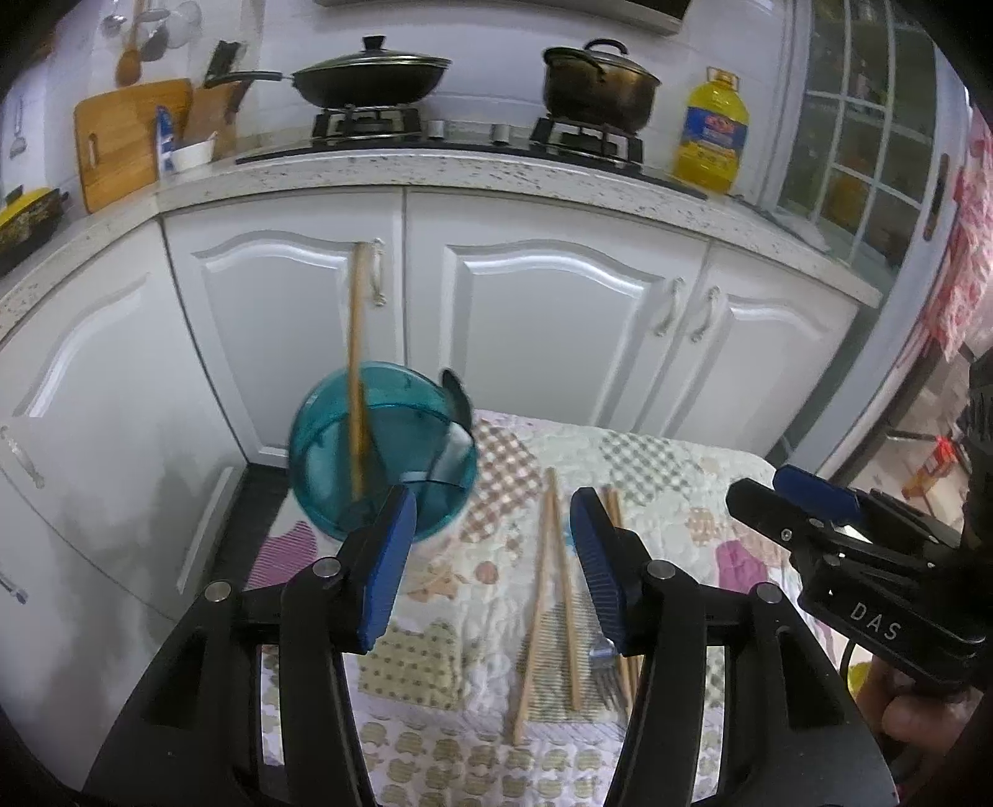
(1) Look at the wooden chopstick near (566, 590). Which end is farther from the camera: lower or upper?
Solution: Upper
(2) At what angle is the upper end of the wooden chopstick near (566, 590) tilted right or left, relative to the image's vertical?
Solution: Left by 7°
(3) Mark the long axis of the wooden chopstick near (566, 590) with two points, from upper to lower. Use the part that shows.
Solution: (549, 467) and (579, 710)
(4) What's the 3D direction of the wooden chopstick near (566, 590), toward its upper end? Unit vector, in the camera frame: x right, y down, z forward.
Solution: (-0.03, -0.65, 0.76)
